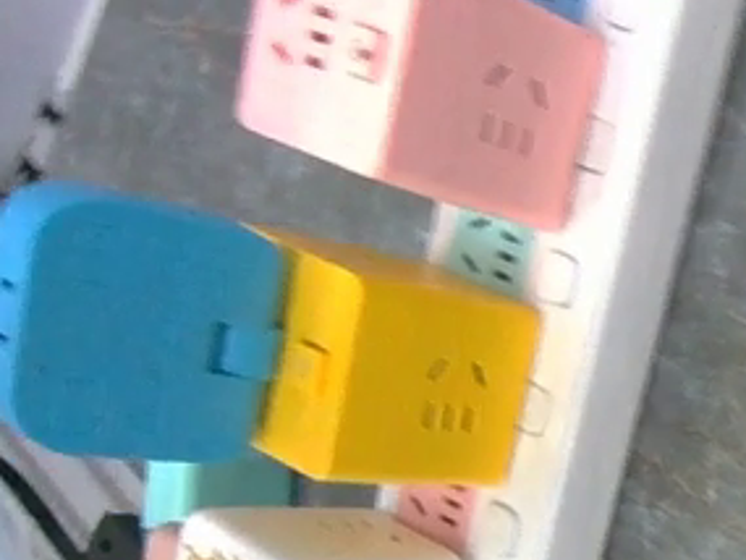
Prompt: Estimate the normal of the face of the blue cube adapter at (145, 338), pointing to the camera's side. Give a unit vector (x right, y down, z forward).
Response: (0.45, 0.23, -0.86)

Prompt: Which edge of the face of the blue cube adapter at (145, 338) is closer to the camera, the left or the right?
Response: left

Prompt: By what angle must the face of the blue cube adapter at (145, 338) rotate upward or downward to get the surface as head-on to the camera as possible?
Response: turn it 16 degrees up

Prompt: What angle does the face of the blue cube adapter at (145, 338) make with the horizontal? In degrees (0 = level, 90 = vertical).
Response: 83 degrees

